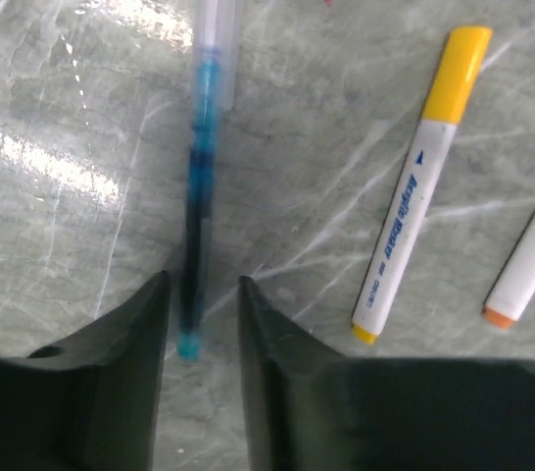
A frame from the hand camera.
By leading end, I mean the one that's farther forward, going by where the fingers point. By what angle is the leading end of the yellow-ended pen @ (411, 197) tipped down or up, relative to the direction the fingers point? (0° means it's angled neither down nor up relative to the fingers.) up by 60°
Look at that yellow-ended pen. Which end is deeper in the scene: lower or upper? the lower end
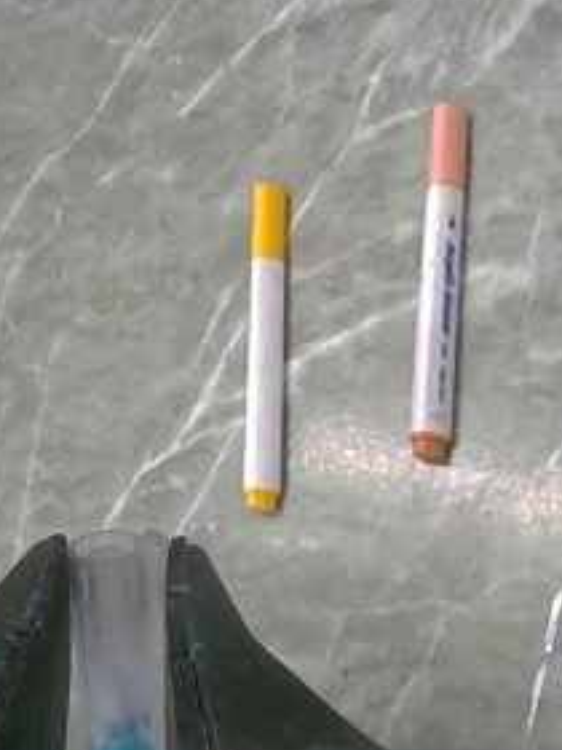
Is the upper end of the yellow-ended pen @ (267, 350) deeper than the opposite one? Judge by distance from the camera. yes
